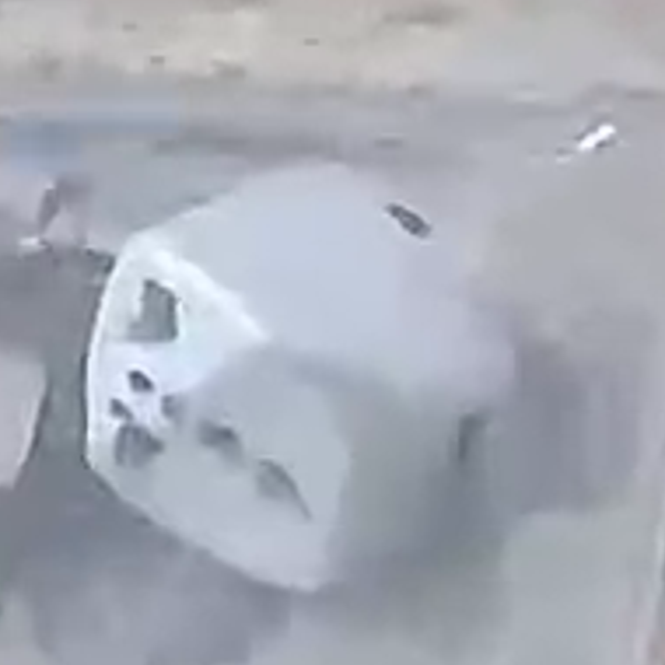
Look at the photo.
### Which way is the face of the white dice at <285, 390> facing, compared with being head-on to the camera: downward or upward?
Down.

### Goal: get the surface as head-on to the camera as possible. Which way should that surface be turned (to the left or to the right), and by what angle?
Turn it 6° right.

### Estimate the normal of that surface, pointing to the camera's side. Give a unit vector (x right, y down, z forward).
(-0.06, 0.50, -0.86)

